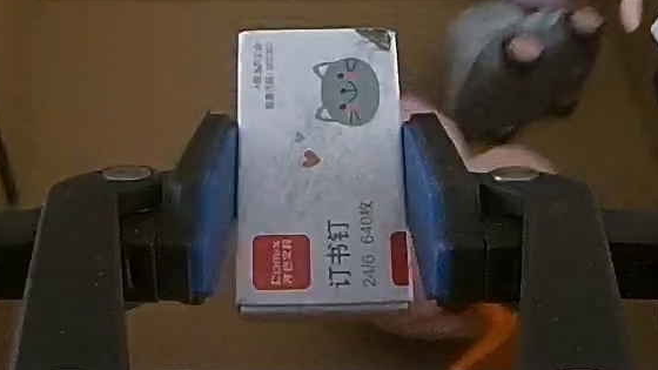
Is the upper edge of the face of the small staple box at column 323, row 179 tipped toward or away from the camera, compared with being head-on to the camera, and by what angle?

Away by 22°.

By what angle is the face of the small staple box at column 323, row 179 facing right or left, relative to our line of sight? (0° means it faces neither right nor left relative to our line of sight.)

0°.

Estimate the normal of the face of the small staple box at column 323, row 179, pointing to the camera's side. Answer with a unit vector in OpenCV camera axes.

(0.01, -0.37, -0.93)

